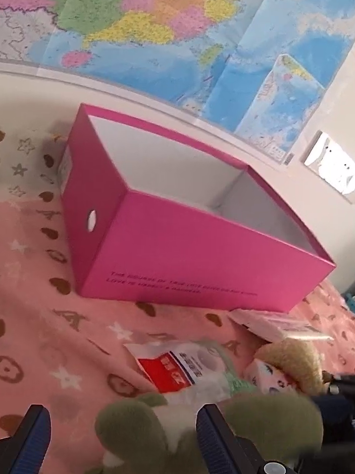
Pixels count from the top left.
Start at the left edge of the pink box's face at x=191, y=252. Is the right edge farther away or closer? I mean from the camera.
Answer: Farther away.
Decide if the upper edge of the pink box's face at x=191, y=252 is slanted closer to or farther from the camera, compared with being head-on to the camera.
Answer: Closer.
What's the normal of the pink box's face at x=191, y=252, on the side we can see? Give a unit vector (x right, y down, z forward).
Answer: x=0.35, y=0.60, z=-0.72
